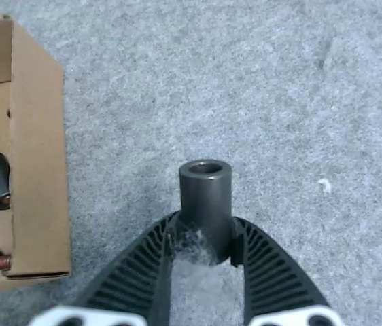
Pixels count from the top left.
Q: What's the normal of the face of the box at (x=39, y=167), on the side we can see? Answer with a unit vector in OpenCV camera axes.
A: [0.97, -0.19, -0.15]
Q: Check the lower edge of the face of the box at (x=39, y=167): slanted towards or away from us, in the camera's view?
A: towards
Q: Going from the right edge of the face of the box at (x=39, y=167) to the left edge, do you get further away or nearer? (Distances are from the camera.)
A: nearer
